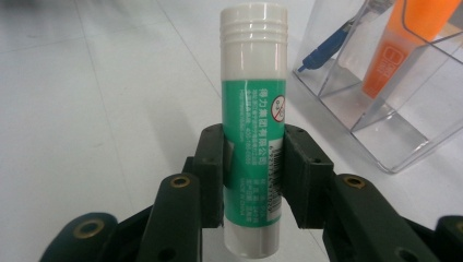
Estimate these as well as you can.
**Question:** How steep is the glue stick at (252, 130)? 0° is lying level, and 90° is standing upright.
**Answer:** 44°.

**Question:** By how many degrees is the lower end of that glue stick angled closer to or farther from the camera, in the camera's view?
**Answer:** Farther from the camera by 10°.

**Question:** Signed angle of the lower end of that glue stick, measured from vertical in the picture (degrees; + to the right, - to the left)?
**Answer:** -1

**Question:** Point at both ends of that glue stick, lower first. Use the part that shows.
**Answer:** (251, 258) and (253, 2)

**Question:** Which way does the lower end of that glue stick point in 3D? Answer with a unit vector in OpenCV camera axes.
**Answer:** x=0.00, y=0.99, z=0.14

